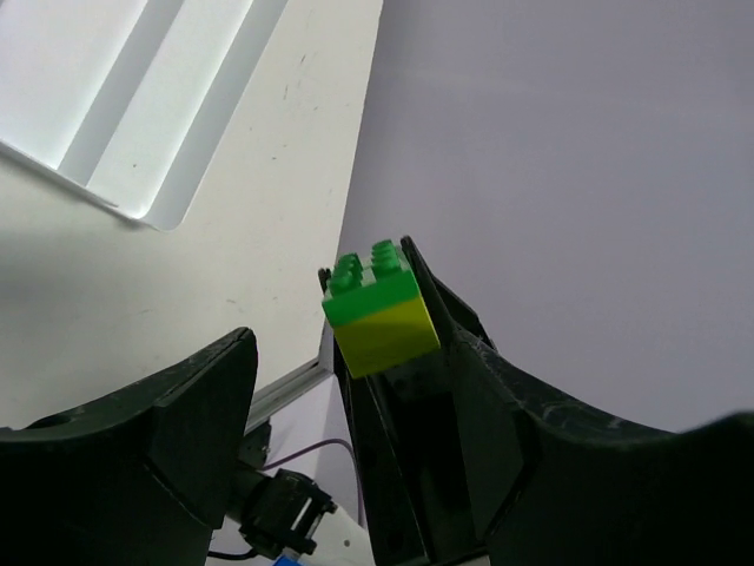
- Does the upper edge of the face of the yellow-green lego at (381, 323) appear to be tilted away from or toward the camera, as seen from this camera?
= Toward
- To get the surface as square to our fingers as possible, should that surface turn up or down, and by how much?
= Turn it 33° down
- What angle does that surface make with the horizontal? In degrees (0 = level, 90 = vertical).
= 63°
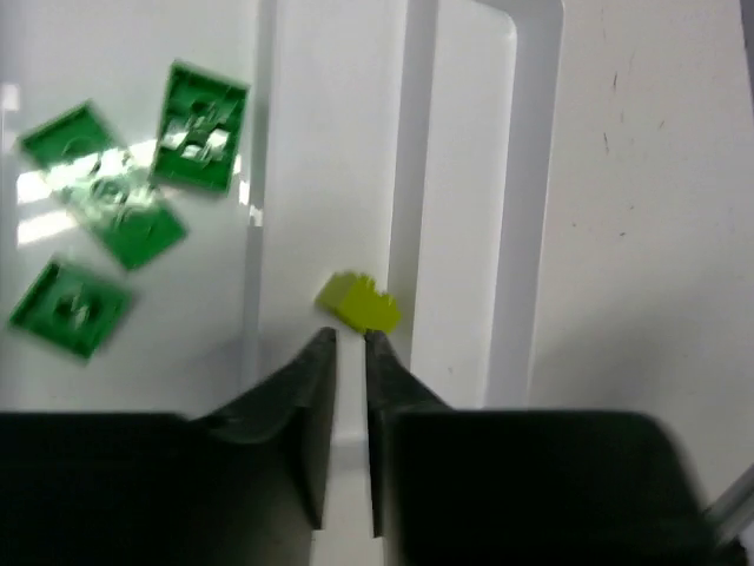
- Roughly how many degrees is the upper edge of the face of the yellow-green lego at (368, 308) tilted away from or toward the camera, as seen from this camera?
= 8° toward
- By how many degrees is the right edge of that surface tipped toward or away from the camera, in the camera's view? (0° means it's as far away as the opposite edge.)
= 24° away
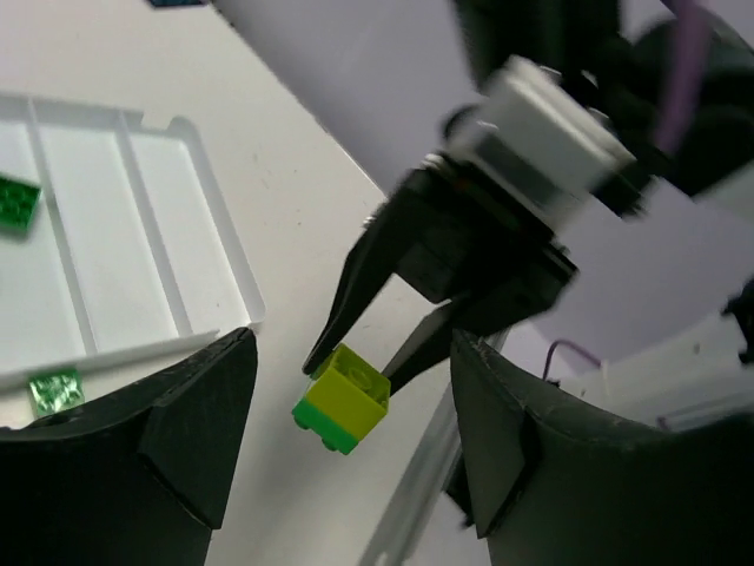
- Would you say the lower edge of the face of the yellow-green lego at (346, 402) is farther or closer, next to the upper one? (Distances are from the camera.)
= Farther
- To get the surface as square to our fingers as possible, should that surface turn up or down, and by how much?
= Turn it 38° down
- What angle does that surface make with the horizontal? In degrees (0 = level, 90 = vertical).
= 59°
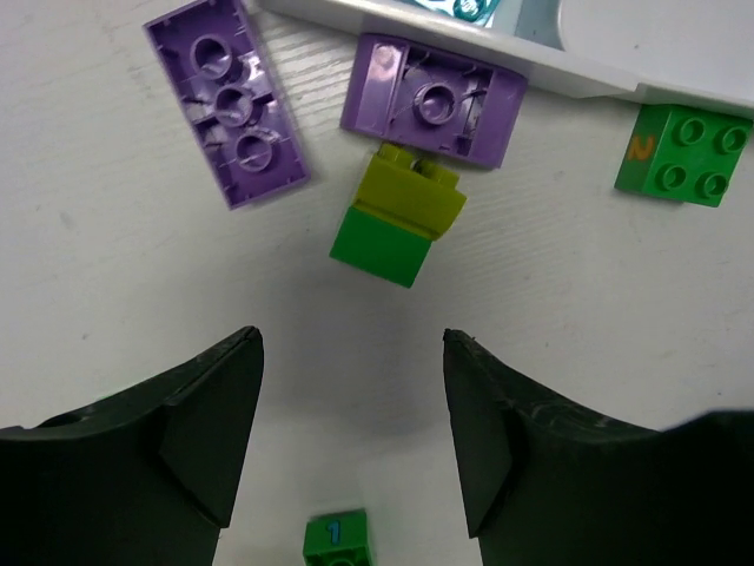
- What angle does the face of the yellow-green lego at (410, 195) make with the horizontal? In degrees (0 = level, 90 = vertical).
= 27°
